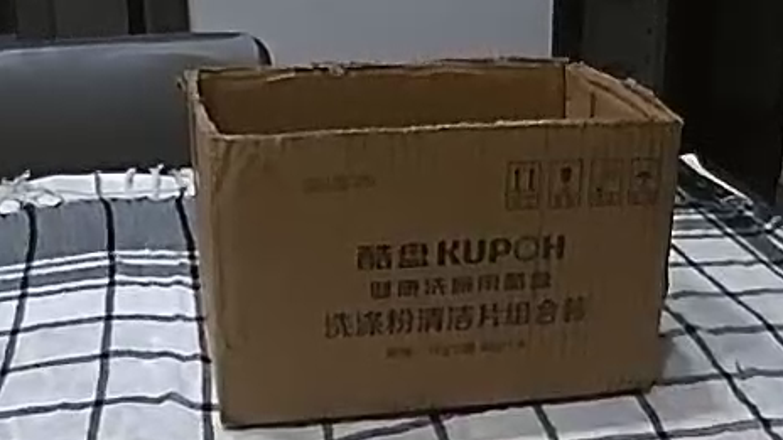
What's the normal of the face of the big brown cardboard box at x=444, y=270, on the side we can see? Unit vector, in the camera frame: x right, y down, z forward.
(0.21, 0.36, -0.91)
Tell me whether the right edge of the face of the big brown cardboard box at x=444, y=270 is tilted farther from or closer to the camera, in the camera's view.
Farther.
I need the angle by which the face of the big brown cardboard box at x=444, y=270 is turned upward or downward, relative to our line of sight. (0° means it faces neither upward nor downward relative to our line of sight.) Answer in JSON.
{"direction": "down", "degrees": 25}
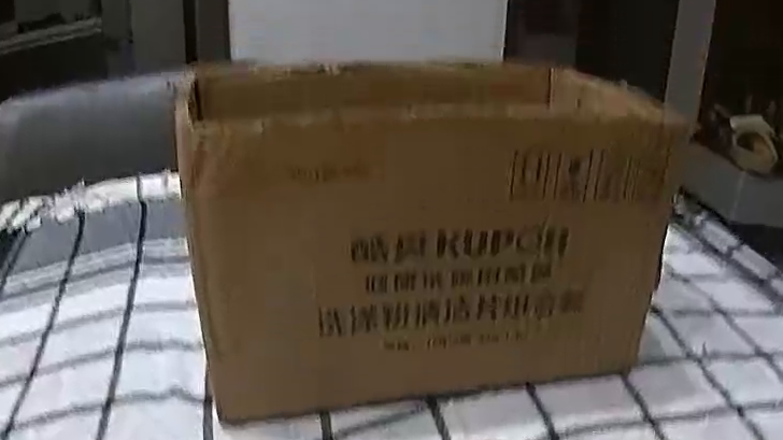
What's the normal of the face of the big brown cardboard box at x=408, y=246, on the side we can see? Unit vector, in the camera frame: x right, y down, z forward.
(0.23, 0.39, -0.89)
